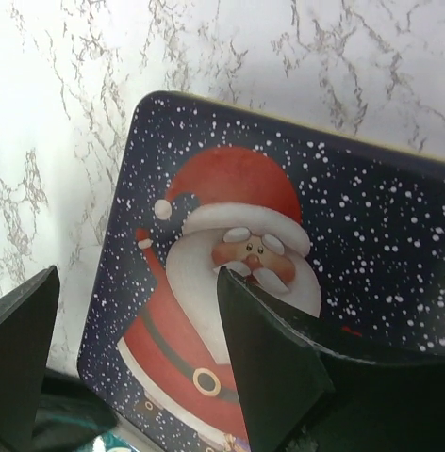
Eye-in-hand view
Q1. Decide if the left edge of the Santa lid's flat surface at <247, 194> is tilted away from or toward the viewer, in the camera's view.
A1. Away from the viewer.

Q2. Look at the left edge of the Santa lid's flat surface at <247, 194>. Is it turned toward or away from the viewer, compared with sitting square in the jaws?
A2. Away from the viewer.

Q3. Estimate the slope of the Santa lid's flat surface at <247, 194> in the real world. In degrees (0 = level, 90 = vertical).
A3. 1 degree.

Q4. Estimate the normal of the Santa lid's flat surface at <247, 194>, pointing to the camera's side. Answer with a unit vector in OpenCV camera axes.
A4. [-0.36, 0.13, -0.92]

